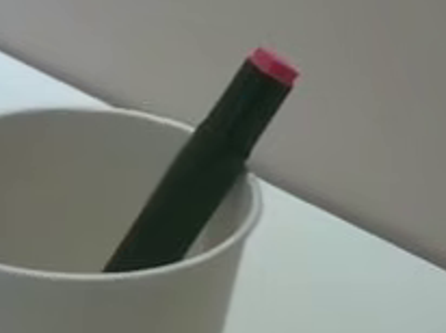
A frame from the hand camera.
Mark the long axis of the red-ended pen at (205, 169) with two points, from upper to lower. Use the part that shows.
(279, 59) and (128, 283)
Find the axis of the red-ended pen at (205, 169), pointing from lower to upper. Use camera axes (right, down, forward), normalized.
x=0.54, y=-0.82, z=-0.19
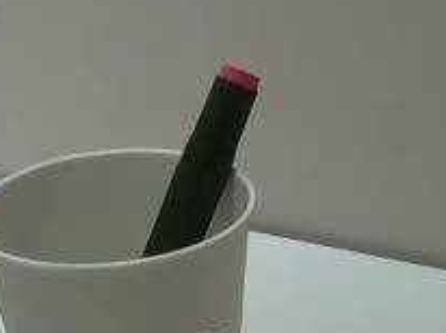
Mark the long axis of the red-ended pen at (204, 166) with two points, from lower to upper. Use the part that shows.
(164, 263) and (244, 70)
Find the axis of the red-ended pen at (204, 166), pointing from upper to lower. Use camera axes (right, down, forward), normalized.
x=-0.38, y=0.92, z=0.10
